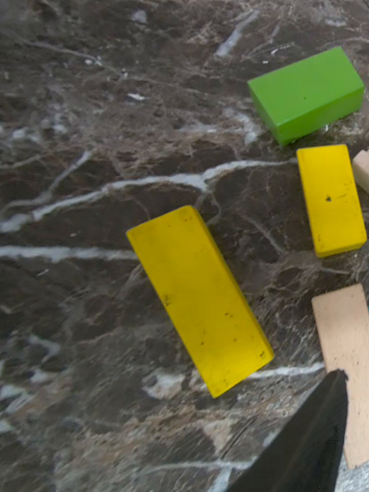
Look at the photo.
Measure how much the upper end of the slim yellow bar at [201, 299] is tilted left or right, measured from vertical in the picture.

26 deg left

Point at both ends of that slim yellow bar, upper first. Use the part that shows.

[160, 214] and [241, 380]

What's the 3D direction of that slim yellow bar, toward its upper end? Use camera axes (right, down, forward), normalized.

(-0.38, -0.89, 0.25)

